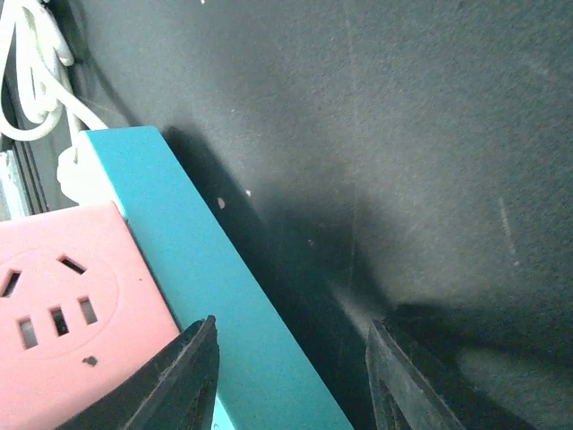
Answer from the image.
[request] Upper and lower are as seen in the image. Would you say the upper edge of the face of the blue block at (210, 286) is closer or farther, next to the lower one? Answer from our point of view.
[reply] Farther
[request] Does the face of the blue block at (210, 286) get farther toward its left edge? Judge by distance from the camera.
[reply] No
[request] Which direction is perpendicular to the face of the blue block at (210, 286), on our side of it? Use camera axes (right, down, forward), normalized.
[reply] x=0.34, y=-0.67, z=-0.66
